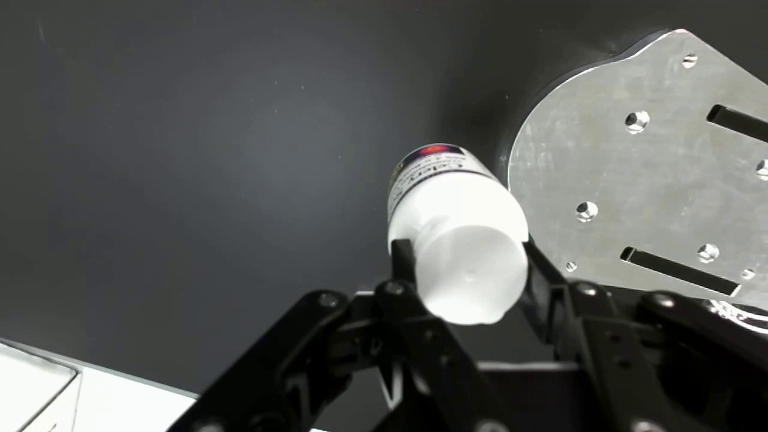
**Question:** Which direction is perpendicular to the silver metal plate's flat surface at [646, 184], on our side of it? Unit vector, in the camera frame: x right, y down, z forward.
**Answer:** x=-0.08, y=0.40, z=-0.91

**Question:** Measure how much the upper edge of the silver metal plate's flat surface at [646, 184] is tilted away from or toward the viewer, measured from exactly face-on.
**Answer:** Toward by 22 deg

